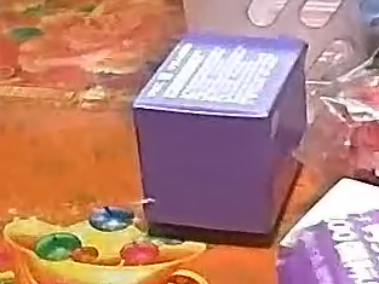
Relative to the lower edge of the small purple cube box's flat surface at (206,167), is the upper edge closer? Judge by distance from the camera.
Yes
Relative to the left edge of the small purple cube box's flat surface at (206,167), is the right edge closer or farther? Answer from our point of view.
Closer
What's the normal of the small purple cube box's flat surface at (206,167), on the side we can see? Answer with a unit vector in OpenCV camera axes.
x=-0.26, y=0.47, z=-0.85
